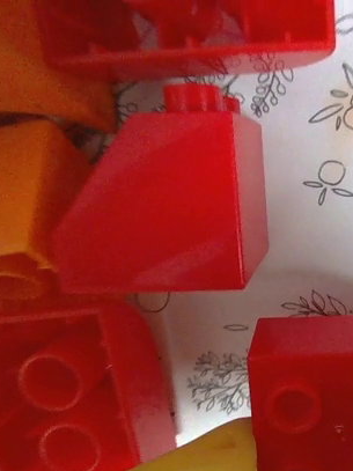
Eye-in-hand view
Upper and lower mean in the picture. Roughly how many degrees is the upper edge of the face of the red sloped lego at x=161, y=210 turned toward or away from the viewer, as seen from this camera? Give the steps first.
Normal (right, down, forward): x=-0.33, y=0.17, z=-0.93
Result: 7 degrees toward the viewer

